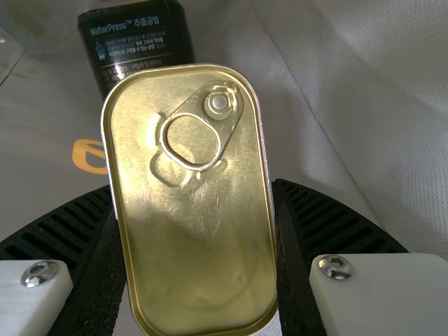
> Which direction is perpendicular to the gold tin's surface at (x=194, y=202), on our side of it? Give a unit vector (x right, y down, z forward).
x=0.07, y=0.03, z=-1.00
